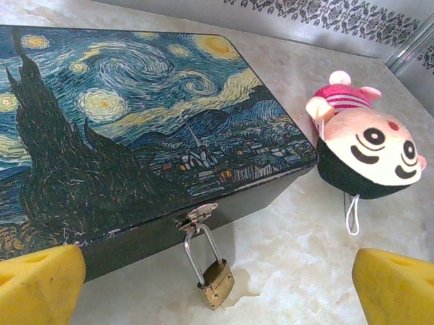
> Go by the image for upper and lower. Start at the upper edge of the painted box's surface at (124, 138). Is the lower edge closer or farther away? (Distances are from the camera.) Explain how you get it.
Normal (right, down, forward): [0.34, -0.56, -0.75]
Result: closer
